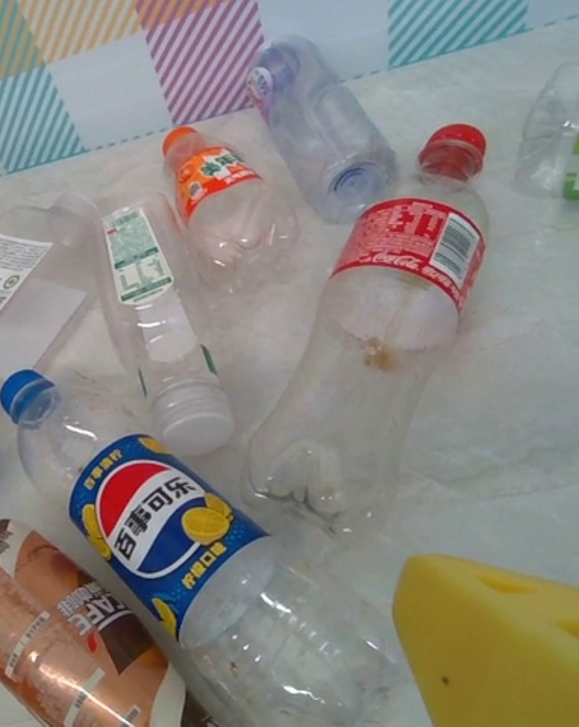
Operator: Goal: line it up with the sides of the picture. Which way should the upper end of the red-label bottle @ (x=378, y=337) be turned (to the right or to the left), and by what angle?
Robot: Turn it 23 degrees left
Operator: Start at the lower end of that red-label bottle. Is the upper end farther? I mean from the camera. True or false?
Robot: True
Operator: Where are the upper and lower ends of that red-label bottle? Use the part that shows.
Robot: (x=468, y=125) and (x=299, y=523)
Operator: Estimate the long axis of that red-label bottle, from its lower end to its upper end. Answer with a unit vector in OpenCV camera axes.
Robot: x=0.37, y=-0.81, z=0.45
